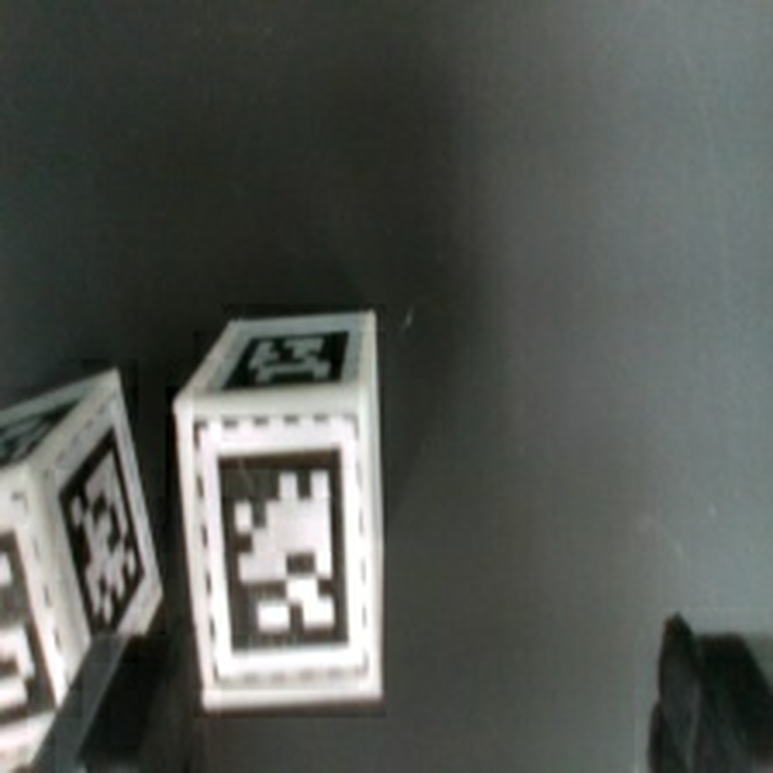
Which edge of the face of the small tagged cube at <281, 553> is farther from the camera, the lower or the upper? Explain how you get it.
Normal (right, down, forward): x=0.00, y=0.28, z=-0.96
Result: the lower edge

